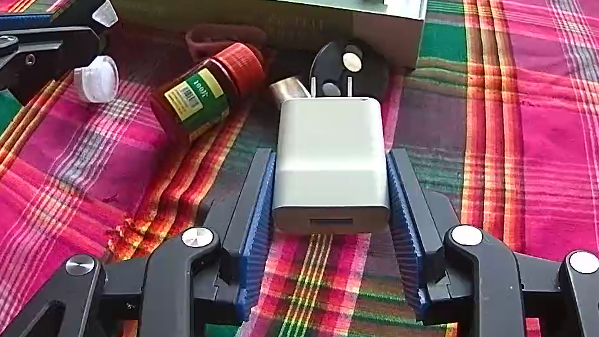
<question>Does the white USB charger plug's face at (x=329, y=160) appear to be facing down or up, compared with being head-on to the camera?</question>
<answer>up</answer>
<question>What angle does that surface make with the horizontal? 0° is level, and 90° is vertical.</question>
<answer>3°</answer>
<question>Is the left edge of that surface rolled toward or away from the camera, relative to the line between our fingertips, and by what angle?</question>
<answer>away from the camera by 1°</answer>
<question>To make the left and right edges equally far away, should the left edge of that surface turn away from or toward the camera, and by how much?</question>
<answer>turn it toward the camera by 1°</answer>
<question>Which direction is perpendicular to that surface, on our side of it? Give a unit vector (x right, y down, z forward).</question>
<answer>(-0.07, -0.48, -0.88)</answer>
